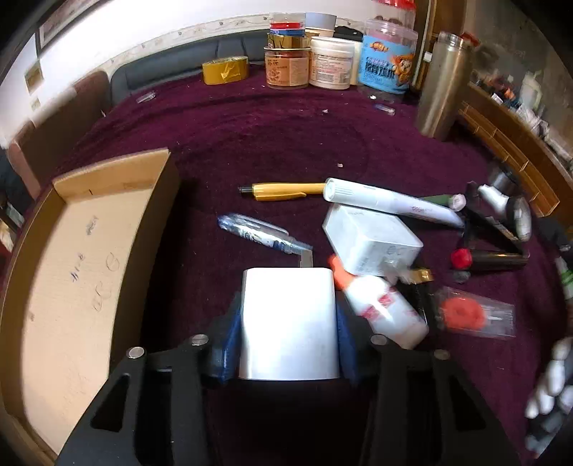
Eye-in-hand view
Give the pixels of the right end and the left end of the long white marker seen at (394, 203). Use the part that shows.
(463, 221) and (323, 189)
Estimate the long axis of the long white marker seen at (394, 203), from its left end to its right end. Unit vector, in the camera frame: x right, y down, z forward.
(0.97, 0.07, 0.24)
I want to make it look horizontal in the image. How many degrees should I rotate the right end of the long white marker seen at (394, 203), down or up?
Turn it 13° up
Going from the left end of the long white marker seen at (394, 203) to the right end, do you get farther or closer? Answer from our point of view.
Farther
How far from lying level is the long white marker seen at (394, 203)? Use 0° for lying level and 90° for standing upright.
13°
